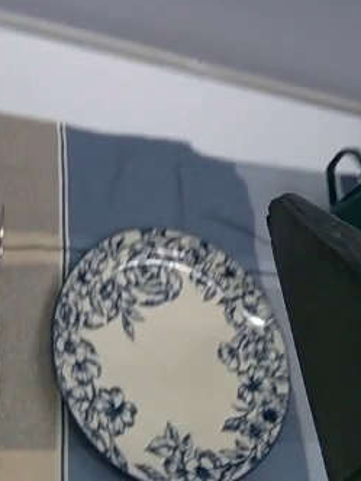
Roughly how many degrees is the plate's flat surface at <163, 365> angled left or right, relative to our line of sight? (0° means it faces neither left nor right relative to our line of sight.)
25 deg right
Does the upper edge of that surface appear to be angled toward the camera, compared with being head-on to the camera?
no
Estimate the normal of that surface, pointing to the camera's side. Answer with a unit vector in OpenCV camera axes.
(0.43, -0.44, -0.79)
